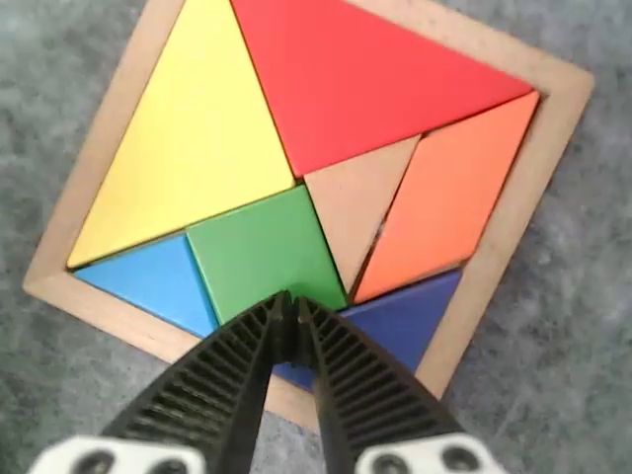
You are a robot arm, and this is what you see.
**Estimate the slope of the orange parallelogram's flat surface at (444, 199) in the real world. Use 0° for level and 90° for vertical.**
0 deg

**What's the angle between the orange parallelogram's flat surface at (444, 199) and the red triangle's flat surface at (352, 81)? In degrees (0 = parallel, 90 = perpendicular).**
1 deg

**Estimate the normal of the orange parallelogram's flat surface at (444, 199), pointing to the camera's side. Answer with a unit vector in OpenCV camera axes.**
[-0.05, 0.04, -1.00]

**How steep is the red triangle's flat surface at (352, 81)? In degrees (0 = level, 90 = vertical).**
1 deg

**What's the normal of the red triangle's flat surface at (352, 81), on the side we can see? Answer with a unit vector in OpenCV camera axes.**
[-0.06, 0.03, -1.00]

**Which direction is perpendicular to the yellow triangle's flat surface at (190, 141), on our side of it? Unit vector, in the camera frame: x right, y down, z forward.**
[-0.06, 0.04, -1.00]

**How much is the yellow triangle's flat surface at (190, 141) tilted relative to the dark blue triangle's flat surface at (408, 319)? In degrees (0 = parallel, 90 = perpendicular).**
2 deg

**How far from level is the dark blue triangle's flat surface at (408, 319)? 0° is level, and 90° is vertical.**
2 deg

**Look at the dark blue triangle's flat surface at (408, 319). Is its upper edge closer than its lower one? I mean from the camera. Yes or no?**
yes

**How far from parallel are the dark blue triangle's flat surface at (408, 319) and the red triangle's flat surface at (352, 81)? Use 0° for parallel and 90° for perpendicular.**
2 deg

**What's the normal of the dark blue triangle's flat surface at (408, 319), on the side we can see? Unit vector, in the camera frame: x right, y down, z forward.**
[-0.06, 0.07, -1.00]

